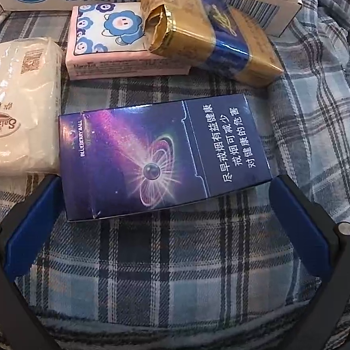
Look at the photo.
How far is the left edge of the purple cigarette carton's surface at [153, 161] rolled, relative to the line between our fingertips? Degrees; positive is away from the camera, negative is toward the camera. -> -5
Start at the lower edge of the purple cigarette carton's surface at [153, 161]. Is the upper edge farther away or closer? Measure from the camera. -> farther away
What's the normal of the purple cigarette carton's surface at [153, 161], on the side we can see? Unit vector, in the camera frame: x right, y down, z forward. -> (0.13, -0.20, -0.97)
